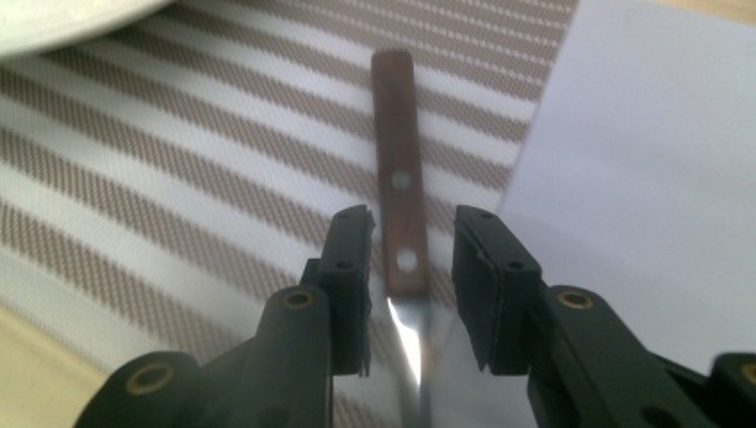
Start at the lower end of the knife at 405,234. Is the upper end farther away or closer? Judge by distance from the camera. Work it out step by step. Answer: Ends: upper 390,50; lower 419,427
Axis, lower to upper (right, down, forward): (-0.04, -0.90, 0.43)
Result: Farther away.
